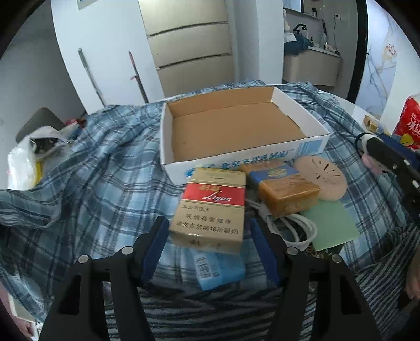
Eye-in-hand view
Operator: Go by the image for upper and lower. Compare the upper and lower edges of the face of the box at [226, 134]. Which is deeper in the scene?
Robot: upper
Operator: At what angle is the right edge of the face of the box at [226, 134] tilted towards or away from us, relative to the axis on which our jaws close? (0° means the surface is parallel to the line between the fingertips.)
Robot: 7° towards
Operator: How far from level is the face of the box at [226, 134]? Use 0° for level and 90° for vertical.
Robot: 1°
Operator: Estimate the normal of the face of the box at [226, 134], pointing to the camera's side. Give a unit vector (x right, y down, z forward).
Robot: x=-0.10, y=-0.63, z=-0.77
